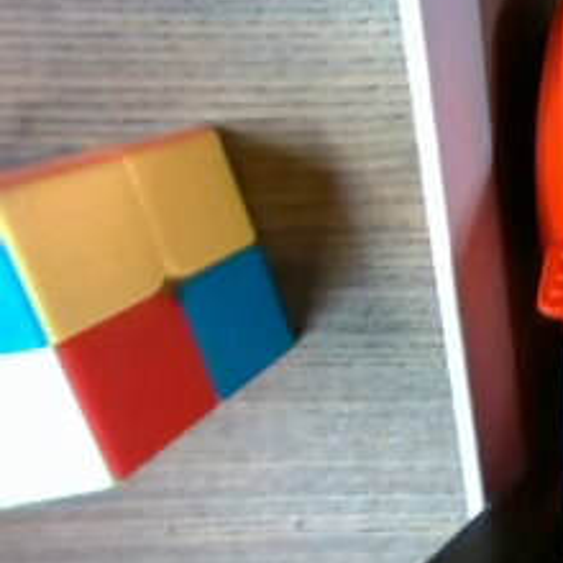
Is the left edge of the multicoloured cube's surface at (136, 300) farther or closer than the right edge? Closer
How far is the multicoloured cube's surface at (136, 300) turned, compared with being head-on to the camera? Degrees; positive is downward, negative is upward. -8
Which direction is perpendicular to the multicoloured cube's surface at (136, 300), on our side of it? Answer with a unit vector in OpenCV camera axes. (0.81, -0.11, -0.57)
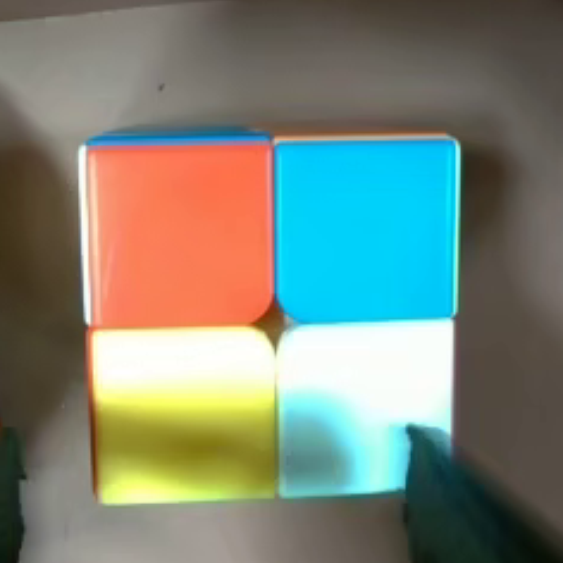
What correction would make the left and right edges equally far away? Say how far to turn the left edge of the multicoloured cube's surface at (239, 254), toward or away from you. Turn it away from me by 6 degrees
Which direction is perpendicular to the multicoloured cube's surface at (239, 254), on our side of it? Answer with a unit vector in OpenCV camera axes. (0.16, 0.25, -0.96)
